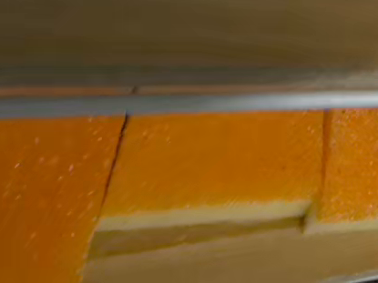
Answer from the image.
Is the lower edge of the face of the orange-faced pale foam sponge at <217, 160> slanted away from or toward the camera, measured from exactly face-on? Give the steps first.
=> Normal (right, down, forward): [0.16, -0.23, -0.96]
Result: toward
